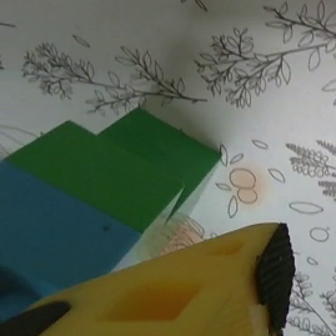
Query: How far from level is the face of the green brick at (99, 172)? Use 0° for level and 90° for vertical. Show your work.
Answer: Normal (right, down, forward): [0.18, -0.65, -0.74]
Up: [-0.45, 0.48, -0.75]
Result: 80 deg.
